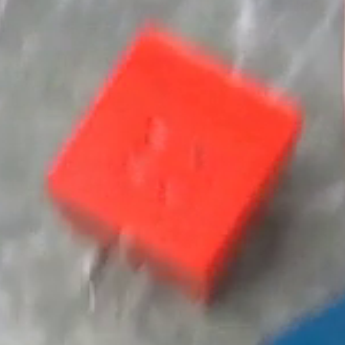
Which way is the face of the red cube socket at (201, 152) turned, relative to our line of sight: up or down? Up
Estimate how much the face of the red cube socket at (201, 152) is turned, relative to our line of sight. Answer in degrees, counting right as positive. -1
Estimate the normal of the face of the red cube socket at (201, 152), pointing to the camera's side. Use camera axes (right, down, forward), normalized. [-0.04, -0.32, -0.95]
